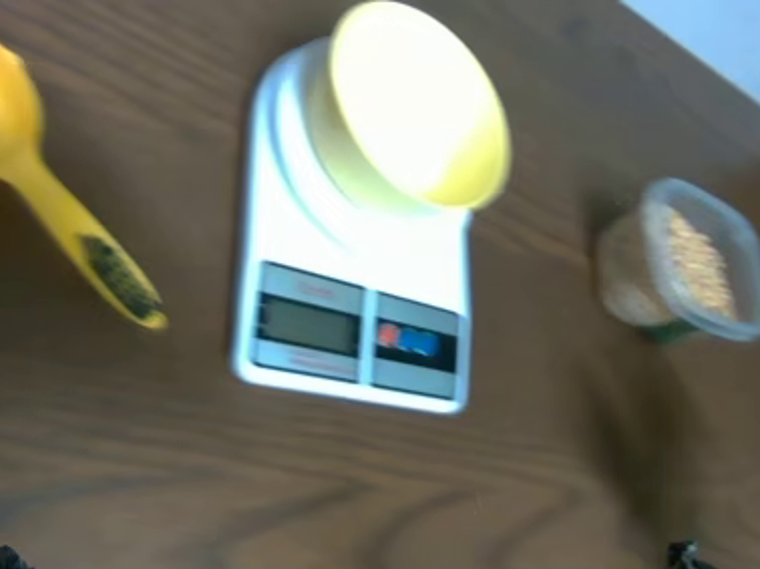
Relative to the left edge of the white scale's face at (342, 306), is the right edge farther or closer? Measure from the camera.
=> Farther
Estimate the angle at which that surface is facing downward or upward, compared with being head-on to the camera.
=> Up by 13 deg
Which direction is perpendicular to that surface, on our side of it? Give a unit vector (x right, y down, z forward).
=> x=0.60, y=-0.21, z=-0.78
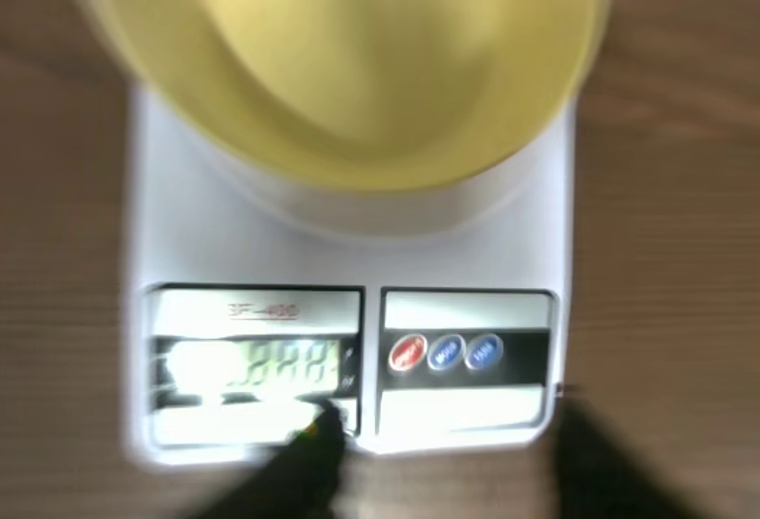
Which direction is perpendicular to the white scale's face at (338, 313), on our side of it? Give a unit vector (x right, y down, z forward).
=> x=0.10, y=0.07, z=-0.99
